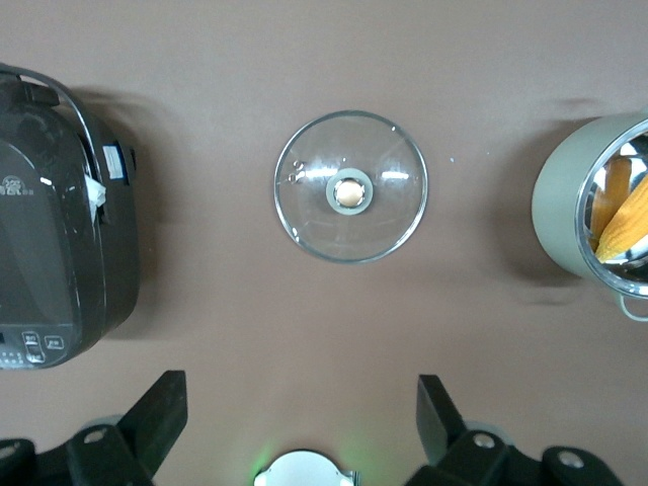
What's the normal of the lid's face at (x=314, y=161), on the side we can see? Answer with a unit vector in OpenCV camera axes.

x=-0.04, y=0.21, z=-0.98

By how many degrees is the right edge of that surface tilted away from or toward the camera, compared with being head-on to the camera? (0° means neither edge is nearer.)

4° toward the camera

